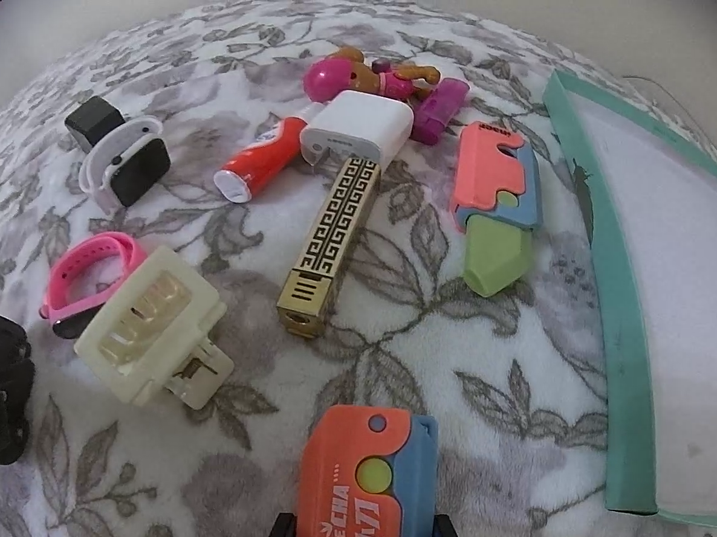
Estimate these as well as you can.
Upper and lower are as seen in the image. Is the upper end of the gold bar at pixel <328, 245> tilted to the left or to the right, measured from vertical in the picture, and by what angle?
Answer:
right by 23 deg
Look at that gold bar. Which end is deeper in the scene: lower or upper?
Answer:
upper
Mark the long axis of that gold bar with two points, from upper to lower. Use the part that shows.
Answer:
<367, 159> and <293, 334>
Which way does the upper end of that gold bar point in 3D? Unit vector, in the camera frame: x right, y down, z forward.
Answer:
x=0.28, y=-0.80, z=0.53
